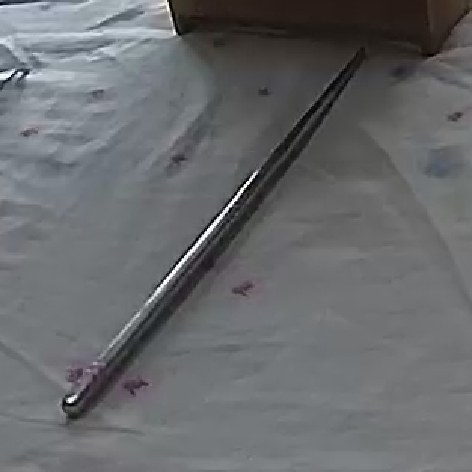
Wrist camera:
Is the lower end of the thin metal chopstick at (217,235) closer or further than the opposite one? Closer.
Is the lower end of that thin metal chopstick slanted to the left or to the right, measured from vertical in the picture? Left.
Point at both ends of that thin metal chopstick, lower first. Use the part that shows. (65,414) and (365,50)
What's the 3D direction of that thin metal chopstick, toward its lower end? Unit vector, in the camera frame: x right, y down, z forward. (-0.46, 0.59, -0.66)
